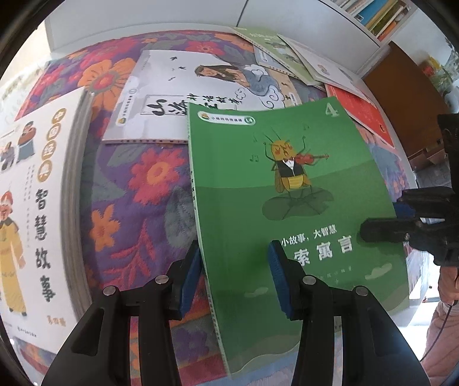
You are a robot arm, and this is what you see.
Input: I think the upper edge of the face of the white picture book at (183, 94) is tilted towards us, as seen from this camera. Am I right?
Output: nope
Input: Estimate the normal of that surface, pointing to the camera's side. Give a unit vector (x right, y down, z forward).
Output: [0.26, -0.32, -0.91]
